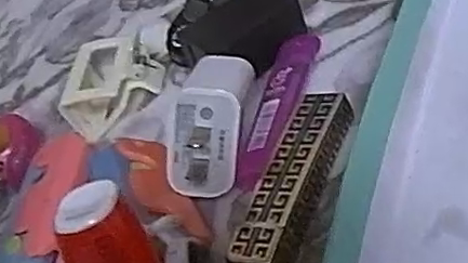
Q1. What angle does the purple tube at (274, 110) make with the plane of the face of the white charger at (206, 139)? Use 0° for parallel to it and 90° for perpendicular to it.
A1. 60 degrees.

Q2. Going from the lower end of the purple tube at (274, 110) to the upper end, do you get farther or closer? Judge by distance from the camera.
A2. Farther.

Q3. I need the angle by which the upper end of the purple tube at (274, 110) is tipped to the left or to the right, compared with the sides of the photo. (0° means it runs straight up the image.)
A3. To the right by 22 degrees.

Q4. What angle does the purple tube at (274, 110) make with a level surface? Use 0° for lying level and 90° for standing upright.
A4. 0 degrees.

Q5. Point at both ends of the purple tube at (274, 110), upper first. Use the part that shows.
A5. (308, 32) and (244, 189)

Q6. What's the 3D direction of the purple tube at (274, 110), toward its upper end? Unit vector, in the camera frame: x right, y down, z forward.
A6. (0.30, -0.73, 0.61)

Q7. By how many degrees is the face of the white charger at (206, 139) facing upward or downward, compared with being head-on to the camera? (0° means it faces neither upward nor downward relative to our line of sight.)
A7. Downward by 22 degrees.

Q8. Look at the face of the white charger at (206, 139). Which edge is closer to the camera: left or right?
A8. The right edge.

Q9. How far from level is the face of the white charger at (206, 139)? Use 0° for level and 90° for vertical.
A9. 69 degrees.

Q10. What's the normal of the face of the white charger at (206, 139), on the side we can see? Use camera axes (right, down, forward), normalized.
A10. (-0.12, 0.35, -0.93)

